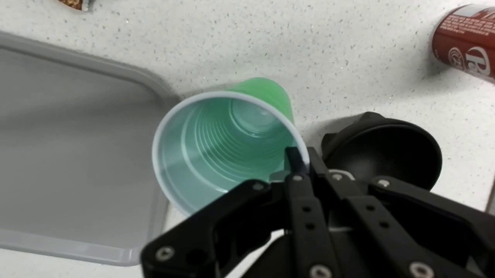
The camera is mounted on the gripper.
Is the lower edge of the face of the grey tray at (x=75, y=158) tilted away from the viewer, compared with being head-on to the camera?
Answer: Yep.
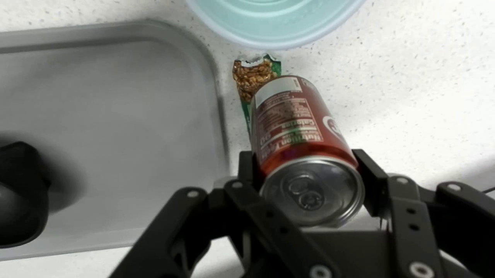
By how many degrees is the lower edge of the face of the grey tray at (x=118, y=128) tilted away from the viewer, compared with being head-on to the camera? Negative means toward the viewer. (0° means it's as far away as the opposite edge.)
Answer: 38
